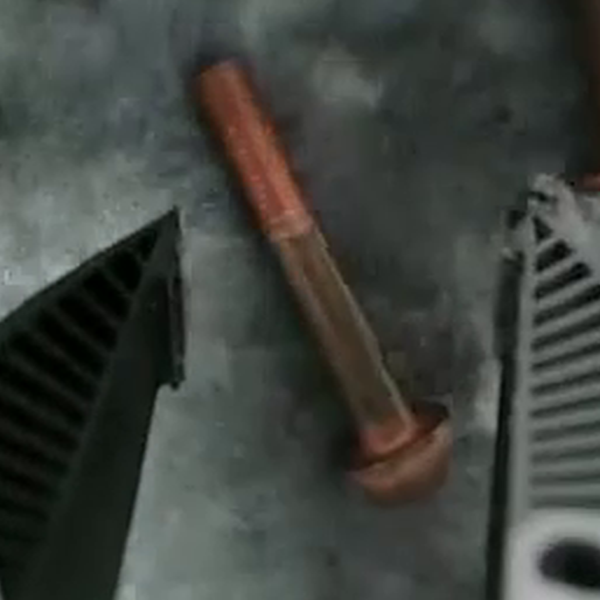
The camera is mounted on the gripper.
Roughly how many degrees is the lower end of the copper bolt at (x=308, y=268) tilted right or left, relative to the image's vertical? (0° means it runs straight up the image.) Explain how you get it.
Ends: lower (x=417, y=493); upper (x=209, y=62)
Result: 26° right
